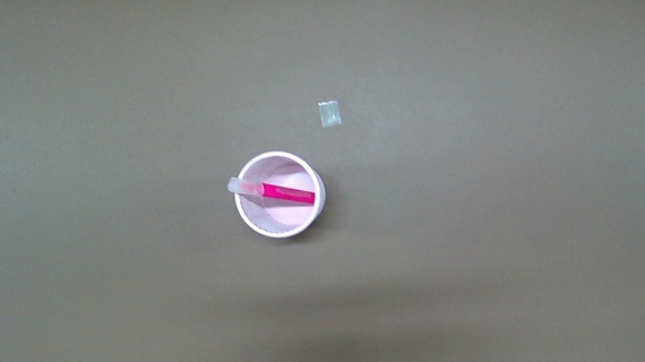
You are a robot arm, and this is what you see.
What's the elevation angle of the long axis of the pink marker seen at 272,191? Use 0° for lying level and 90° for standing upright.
43°.
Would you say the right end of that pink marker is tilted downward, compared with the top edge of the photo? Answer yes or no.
Yes.
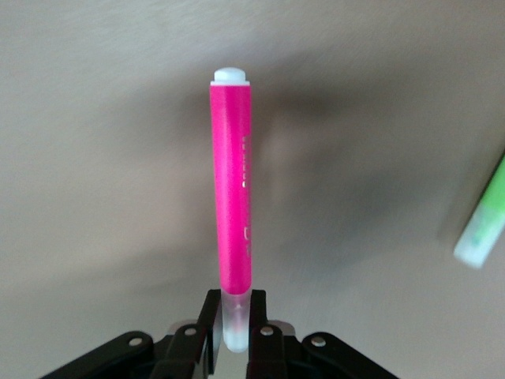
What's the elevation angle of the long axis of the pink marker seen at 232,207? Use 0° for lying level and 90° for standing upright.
6°.
